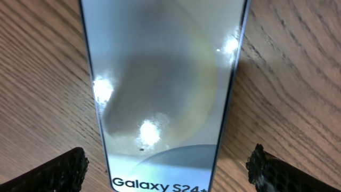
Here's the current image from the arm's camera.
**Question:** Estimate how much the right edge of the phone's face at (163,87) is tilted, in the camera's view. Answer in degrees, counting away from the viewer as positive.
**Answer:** -8

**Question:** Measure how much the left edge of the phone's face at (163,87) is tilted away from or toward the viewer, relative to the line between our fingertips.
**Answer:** 5° away

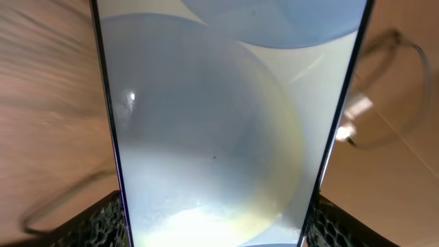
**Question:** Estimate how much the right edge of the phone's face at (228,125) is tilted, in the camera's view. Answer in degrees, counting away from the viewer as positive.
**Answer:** 0

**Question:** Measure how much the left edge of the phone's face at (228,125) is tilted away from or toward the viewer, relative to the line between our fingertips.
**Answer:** 2° away

